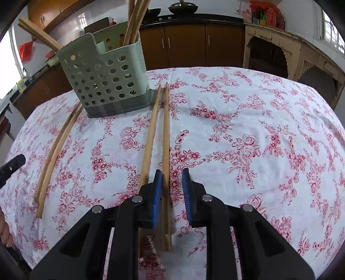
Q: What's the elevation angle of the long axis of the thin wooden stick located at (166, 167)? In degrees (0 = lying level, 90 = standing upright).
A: 0°
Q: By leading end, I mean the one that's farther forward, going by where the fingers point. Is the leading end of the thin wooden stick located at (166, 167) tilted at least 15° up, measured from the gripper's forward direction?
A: yes
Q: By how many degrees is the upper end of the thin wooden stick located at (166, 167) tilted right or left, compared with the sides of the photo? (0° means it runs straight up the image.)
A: 0°
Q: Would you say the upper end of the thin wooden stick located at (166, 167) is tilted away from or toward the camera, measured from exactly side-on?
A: away
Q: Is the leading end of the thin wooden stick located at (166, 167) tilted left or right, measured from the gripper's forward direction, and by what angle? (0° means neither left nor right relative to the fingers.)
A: 2° left
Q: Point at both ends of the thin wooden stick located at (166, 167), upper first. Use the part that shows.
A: (167, 82) and (166, 250)
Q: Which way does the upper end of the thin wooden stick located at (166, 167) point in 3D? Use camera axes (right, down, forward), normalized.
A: [-0.02, -0.78, 0.63]
